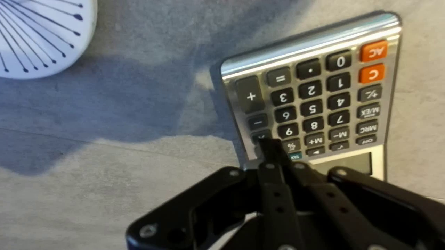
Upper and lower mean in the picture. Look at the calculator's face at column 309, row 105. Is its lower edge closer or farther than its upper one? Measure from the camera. farther
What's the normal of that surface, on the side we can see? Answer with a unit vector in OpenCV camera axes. (0.05, 0.60, -0.80)
